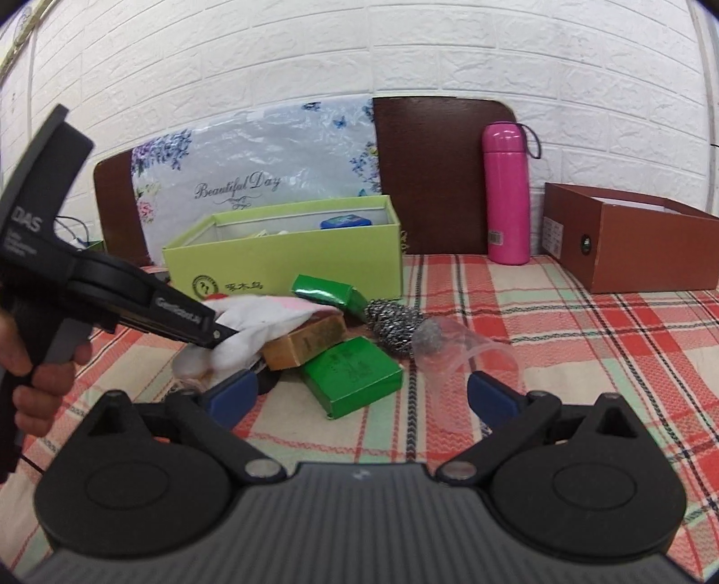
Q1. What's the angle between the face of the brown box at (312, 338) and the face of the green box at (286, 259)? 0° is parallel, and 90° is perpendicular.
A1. 63°

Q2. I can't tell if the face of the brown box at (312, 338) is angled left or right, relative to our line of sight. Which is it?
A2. right

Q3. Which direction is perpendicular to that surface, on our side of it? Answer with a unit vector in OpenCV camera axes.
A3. x=0.85, y=0.02, z=-0.52

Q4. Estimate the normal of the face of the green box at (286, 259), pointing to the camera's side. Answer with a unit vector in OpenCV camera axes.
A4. x=-0.01, y=0.47, z=-0.88

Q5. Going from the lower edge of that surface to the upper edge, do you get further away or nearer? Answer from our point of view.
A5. nearer

